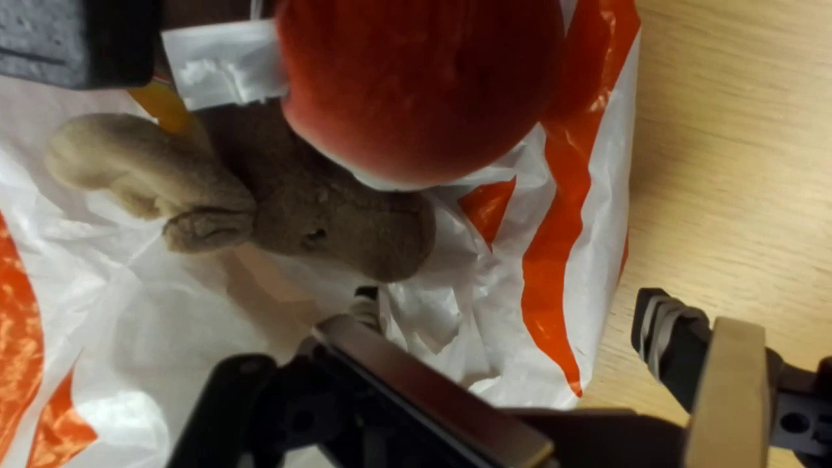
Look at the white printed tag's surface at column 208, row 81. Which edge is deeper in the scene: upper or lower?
Lower.

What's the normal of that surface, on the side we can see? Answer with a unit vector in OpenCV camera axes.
[0.17, 0.59, -0.79]

